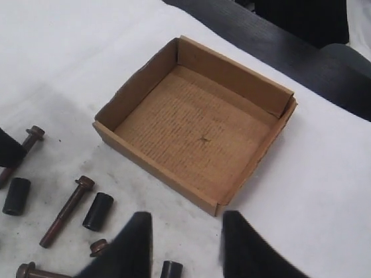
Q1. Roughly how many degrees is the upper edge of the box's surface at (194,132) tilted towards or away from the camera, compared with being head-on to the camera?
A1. 30 degrees away

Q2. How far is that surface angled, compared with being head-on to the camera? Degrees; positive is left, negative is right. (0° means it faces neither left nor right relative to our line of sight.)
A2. -2

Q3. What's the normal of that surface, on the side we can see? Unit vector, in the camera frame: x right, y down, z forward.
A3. [0.01, -0.48, -0.88]

